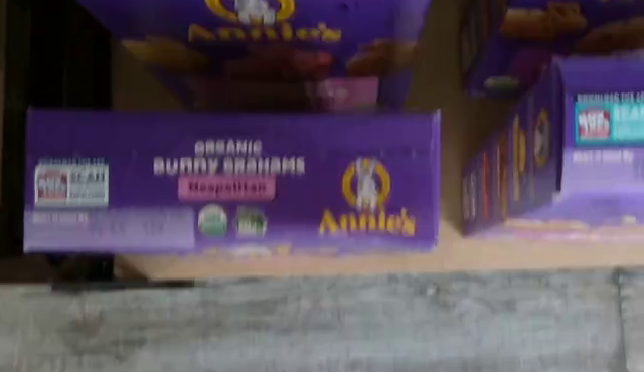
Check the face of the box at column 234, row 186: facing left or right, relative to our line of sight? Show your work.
Normal (right, down, forward): x=-0.07, y=-0.13, z=-0.99
Result: left
